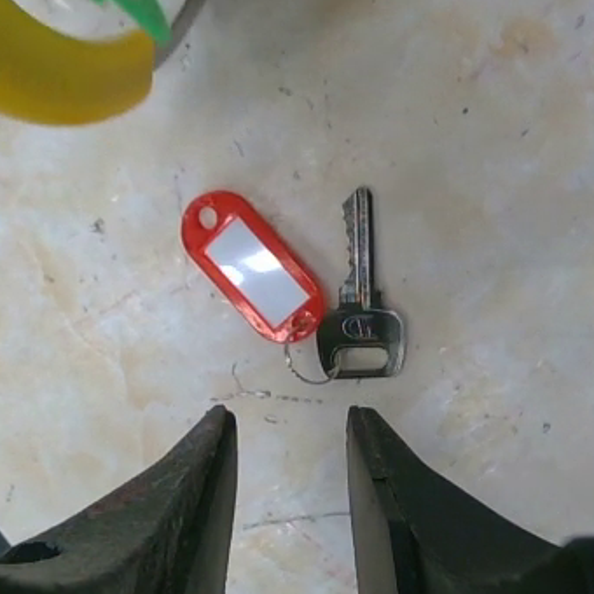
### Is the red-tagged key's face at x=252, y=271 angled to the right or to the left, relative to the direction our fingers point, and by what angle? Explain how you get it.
Normal (right, down, forward): x=-0.09, y=0.12, z=-0.99
Fingers: x=0.01, y=-0.74, z=0.67
Result: Left by 6 deg

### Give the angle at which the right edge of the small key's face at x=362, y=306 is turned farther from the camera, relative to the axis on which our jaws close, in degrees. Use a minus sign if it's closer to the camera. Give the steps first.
Normal (right, down, forward): x=-0.07, y=0.09, z=-0.99
Line between the fingertips: x=1.00, y=0.01, z=-0.01
Result: -3

